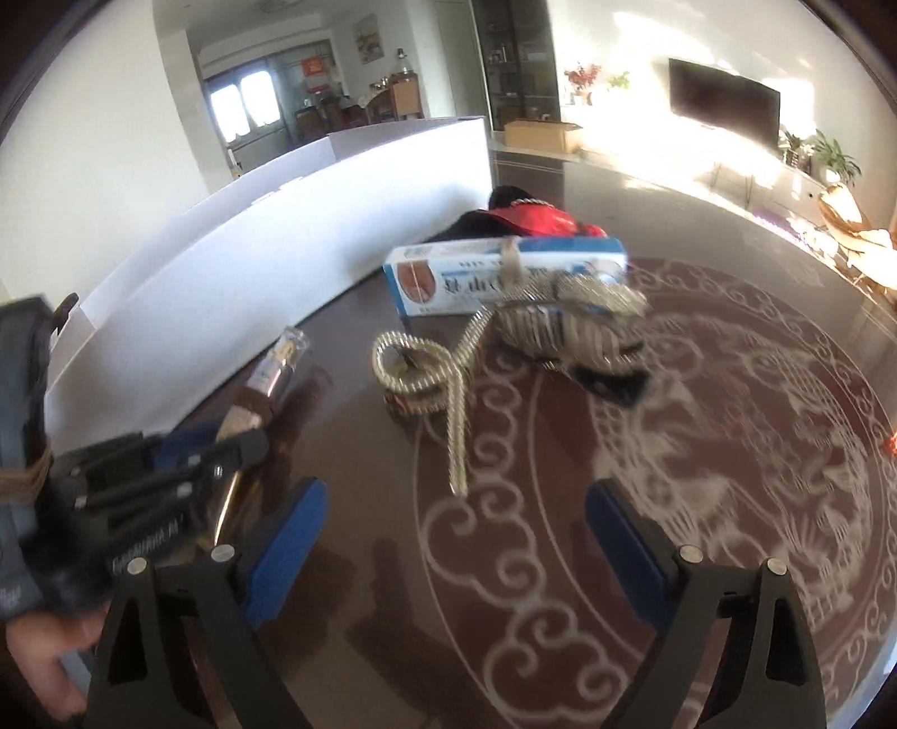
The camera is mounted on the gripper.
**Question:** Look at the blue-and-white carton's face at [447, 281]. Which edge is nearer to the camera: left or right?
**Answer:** right

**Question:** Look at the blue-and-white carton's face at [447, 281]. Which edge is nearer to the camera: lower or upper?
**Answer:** upper

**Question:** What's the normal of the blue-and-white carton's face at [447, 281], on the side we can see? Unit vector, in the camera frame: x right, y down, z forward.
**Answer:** (-0.20, 0.74, -0.64)

